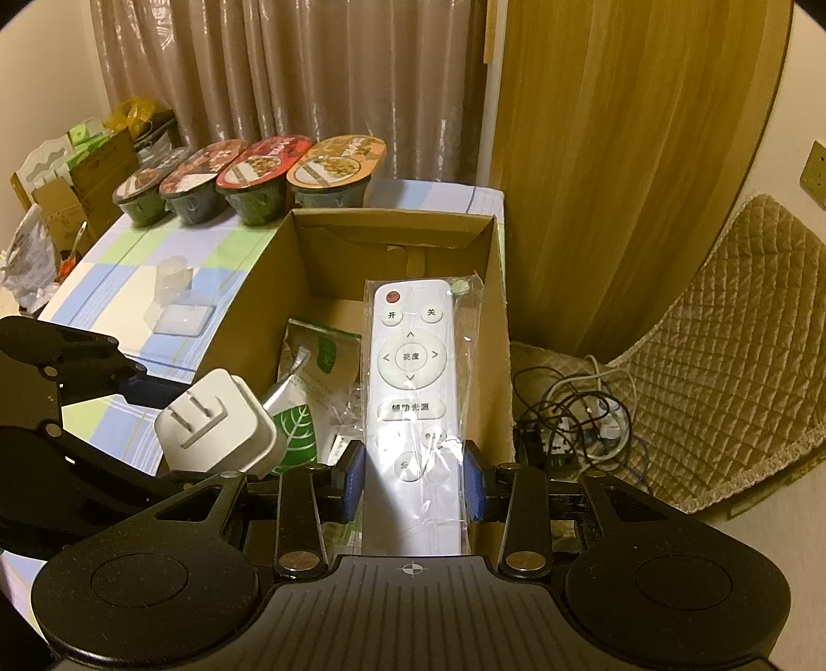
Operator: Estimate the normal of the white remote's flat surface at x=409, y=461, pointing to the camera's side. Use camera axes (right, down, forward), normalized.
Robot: [-0.14, -0.46, -0.88]
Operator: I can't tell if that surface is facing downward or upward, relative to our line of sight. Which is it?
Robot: up
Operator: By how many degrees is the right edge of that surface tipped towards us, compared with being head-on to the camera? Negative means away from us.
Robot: 9
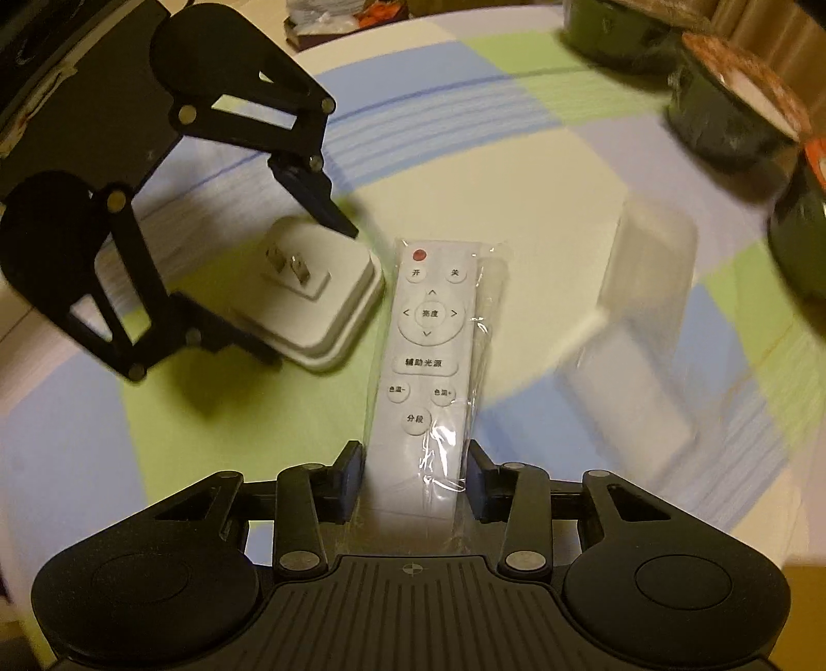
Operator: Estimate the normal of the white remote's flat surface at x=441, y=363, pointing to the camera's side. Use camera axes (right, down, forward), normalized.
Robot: [-0.10, -0.35, -0.93]
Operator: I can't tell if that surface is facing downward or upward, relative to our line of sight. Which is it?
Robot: up
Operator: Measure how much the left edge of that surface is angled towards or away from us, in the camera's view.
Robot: away by 2 degrees
